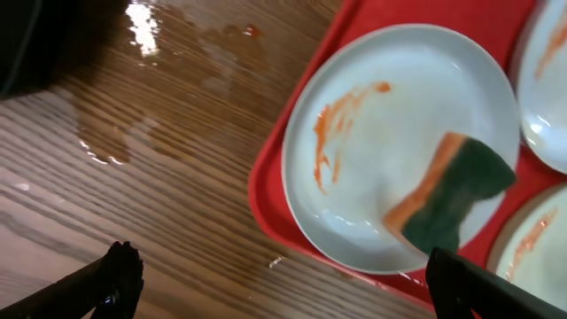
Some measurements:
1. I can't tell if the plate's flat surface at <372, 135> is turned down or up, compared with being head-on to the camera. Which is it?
down
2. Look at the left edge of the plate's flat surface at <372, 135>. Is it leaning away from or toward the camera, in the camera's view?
toward
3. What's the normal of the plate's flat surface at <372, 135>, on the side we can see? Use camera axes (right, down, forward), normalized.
[0.14, 0.21, -0.97]
